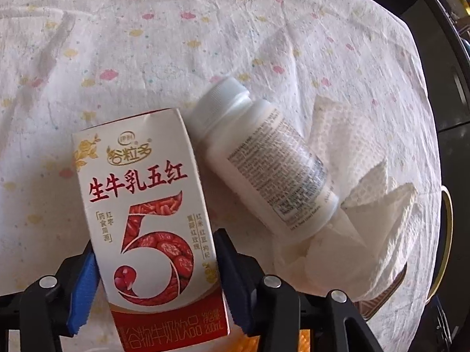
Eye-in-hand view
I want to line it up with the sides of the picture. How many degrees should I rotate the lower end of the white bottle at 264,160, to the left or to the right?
Turn it to the left by 40 deg.
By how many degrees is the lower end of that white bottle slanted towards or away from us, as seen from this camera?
Away from us by 7 deg.
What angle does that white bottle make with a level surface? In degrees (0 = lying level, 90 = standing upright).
5 deg.
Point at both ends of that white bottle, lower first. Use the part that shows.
317,231 and 203,95
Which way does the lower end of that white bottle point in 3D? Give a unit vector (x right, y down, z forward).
[0.66, 0.75, 0.08]
